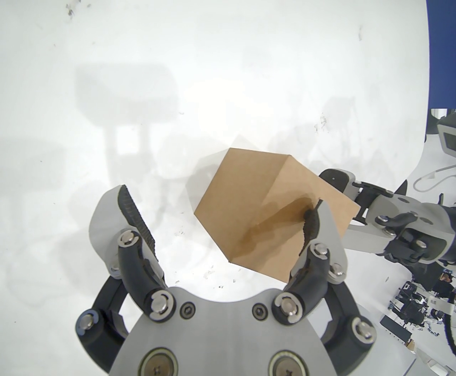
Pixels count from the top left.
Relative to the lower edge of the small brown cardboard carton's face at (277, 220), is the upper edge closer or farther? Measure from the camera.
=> Closer.
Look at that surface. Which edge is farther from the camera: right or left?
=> Right.
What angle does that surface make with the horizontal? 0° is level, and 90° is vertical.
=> 9 degrees.
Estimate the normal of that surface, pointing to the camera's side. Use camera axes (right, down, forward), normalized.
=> (0.33, 0.20, -0.92)
